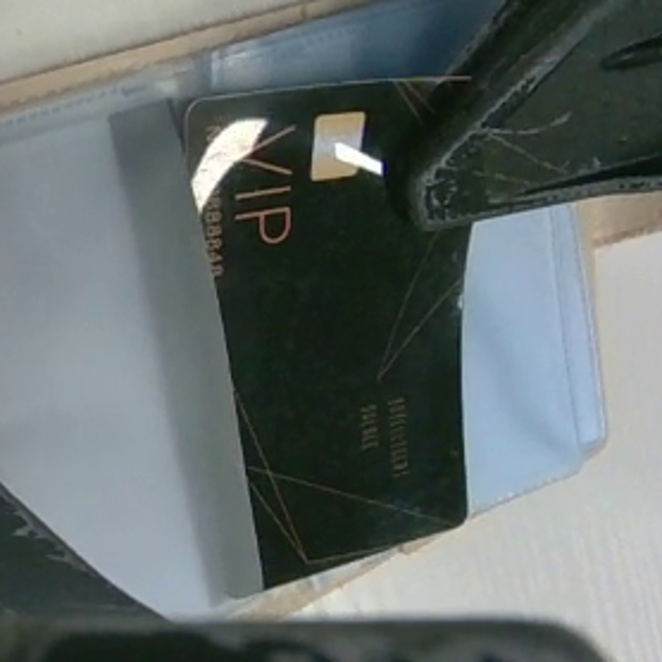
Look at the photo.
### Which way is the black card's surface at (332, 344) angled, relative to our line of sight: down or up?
down

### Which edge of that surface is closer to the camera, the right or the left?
the left edge

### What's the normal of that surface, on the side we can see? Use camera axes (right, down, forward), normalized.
(0.59, 0.15, -0.80)

